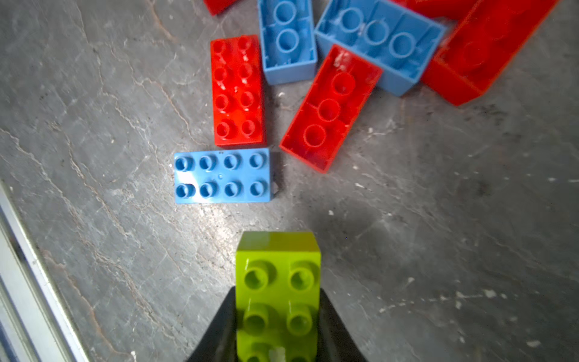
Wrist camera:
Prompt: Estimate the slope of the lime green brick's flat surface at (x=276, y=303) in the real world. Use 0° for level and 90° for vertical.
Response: 7 degrees

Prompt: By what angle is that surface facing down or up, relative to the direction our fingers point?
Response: up by 27 degrees

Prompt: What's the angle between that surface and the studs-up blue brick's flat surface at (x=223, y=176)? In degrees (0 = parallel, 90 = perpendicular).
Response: 7 degrees

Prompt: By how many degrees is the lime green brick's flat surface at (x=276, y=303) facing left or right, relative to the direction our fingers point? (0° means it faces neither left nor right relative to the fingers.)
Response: 0 degrees

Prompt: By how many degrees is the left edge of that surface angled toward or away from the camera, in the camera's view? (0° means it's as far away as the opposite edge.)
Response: 0 degrees

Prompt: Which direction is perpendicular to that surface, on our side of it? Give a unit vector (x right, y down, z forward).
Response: (0.07, 0.00, -1.00)

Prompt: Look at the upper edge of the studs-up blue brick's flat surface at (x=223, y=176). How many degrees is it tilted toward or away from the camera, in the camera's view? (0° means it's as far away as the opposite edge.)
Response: away from the camera by 1 degree

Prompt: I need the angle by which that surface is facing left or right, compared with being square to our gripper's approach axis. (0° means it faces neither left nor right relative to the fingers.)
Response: left by 8 degrees

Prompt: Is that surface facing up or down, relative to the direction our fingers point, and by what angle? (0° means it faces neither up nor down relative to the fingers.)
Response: up by 27 degrees

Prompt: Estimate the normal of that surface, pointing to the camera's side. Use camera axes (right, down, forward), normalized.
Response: (-0.06, 0.00, -1.00)

